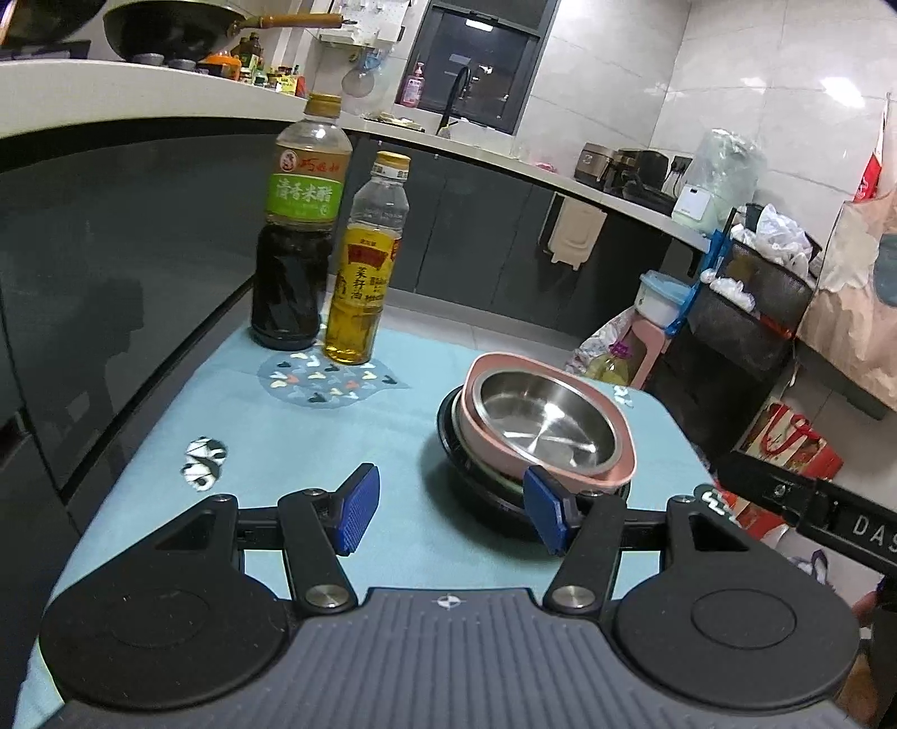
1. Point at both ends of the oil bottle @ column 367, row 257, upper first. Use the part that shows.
column 394, row 153 and column 344, row 363
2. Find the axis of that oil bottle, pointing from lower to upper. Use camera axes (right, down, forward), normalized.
(0.28, -0.86, -0.43)
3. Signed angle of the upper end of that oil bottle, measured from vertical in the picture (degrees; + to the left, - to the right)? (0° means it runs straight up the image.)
-13
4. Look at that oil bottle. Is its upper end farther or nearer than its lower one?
Nearer
